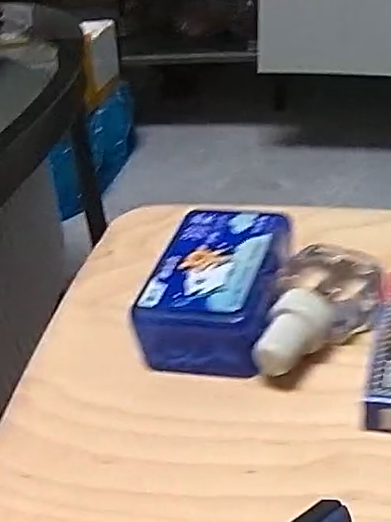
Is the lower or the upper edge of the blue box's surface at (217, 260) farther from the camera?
upper

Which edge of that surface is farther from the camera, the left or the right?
left

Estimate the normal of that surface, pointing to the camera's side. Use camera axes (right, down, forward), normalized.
(-0.14, -0.82, -0.55)

